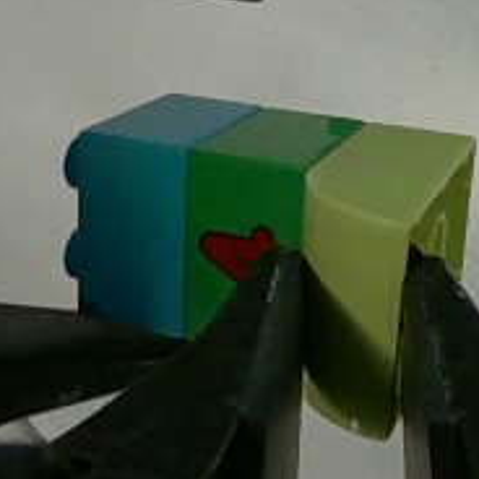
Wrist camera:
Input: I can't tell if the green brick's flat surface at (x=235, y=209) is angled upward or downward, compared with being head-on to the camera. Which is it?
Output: down
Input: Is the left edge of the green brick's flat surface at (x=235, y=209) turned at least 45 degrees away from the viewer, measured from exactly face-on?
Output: no
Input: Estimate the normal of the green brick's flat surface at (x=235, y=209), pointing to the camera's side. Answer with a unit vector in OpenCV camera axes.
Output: x=-0.46, y=0.28, z=-0.84
